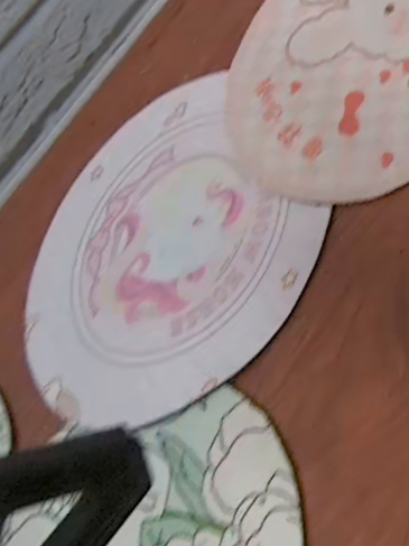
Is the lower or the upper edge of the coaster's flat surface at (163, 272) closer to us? The lower edge
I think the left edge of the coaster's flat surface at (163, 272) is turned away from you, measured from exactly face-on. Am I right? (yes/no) Yes
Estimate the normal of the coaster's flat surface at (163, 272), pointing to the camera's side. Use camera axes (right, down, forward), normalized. x=-0.68, y=-0.32, z=-0.66
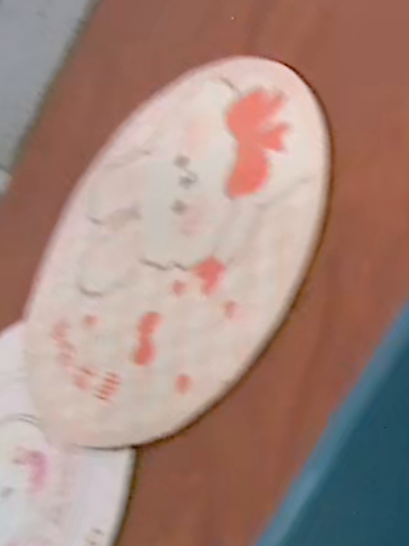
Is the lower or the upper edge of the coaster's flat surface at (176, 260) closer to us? The lower edge
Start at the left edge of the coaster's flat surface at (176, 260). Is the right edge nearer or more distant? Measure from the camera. Nearer
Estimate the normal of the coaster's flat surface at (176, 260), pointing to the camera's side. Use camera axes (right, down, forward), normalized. x=-0.71, y=-0.46, z=-0.52
